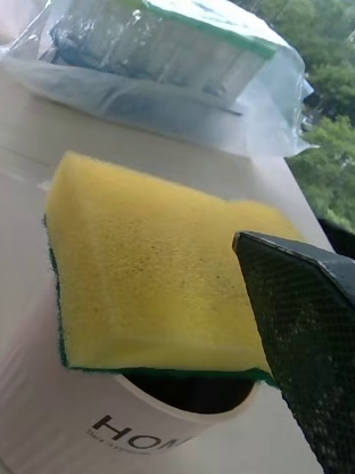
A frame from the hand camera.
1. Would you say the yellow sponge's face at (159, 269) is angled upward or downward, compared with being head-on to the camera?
Up.
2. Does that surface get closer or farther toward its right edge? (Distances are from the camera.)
Farther.
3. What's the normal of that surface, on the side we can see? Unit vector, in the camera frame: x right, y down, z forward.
x=0.48, y=-0.57, z=-0.66
